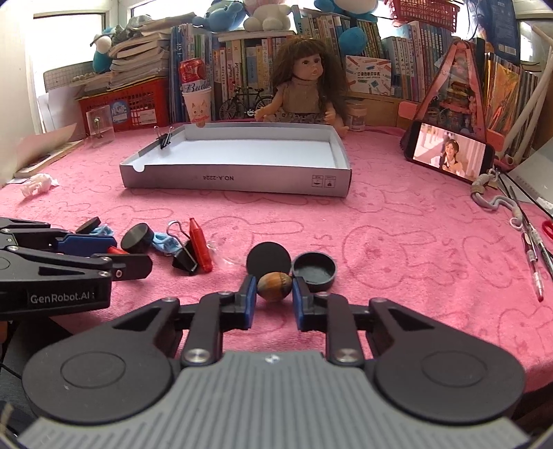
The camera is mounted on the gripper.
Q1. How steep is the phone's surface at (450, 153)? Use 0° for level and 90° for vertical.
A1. 65 degrees

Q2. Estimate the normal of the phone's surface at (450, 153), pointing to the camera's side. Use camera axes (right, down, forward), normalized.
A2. [-0.59, 0.04, -0.80]

